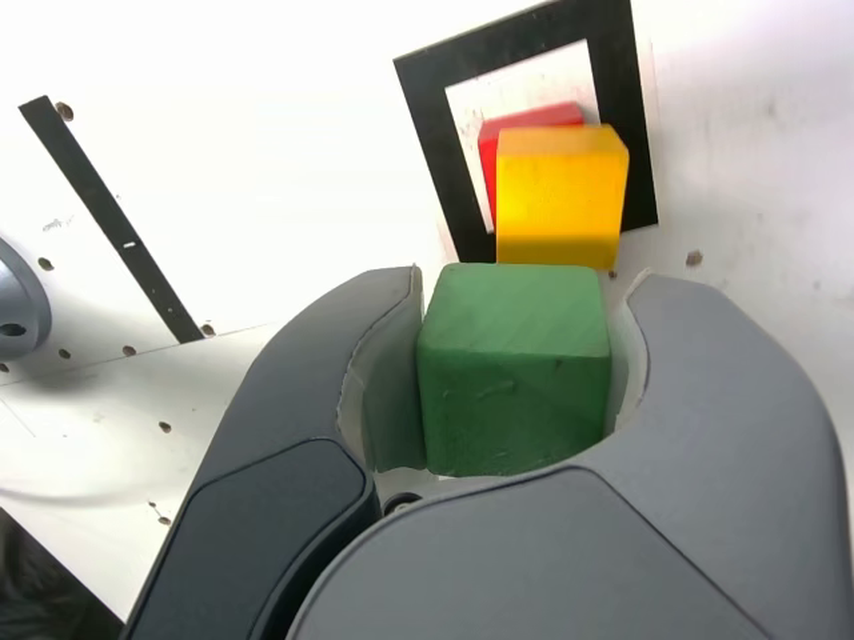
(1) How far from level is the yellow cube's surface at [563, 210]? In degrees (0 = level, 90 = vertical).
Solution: 4 degrees
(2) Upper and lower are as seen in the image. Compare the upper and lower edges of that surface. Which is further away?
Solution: lower
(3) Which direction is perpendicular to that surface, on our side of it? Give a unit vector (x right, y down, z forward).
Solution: [-0.13, 0.47, -0.88]
